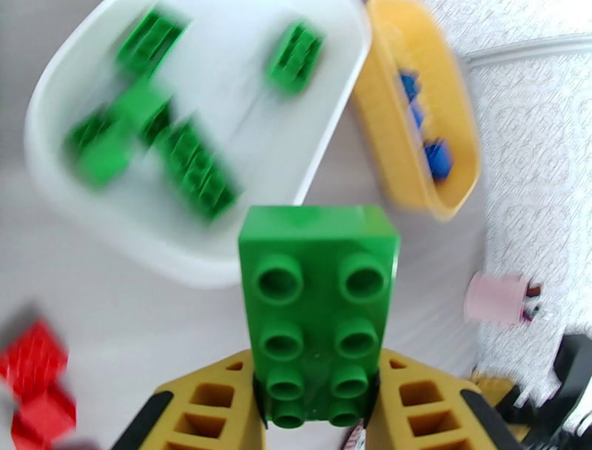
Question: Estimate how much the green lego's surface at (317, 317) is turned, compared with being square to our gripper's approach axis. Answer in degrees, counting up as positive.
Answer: 11

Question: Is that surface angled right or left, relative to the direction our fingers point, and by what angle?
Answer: right by 2°

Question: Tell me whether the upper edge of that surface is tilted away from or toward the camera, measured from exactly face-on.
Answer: toward

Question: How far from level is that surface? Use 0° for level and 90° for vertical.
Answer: 39°

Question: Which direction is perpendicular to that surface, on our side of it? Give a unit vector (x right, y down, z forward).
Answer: x=0.01, y=0.30, z=-0.95

